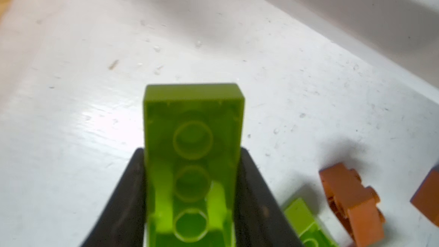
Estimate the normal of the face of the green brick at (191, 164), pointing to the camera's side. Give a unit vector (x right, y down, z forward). x=0.18, y=0.48, z=-0.86
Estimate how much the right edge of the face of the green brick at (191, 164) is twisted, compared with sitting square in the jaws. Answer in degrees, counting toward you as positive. -4
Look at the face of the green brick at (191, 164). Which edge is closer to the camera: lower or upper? the upper edge
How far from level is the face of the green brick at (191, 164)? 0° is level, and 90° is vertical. 2 deg
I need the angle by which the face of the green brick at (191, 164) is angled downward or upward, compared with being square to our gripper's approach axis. 19 deg upward
